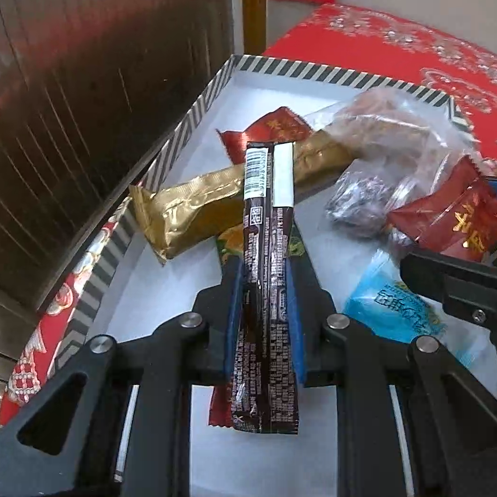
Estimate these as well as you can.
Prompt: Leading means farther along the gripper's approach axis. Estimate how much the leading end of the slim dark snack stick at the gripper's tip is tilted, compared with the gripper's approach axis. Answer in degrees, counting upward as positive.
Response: 43

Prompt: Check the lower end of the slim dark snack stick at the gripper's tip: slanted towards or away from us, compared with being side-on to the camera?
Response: Towards.

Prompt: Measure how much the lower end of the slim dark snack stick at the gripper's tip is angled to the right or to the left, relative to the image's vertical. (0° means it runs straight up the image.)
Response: 0 deg.

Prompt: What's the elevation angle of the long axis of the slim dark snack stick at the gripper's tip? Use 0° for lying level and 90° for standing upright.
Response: 9 deg.

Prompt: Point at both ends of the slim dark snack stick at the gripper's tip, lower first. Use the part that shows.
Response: 264,433 and 265,143

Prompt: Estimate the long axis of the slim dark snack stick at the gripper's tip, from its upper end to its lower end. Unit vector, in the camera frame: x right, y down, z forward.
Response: [-0.03, 0.94, -0.35]

